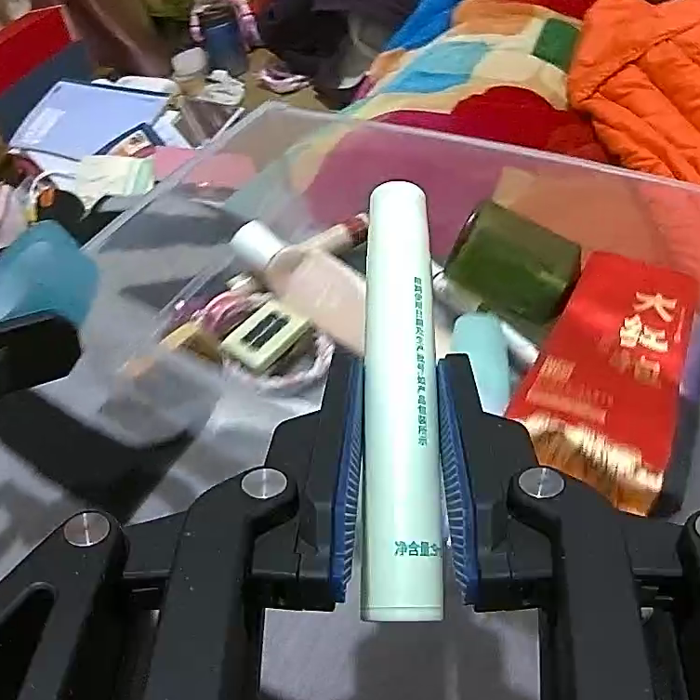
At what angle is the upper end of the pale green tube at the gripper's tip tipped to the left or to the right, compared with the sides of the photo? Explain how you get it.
Ends: upper 402,181; lower 398,621
Result: 0°

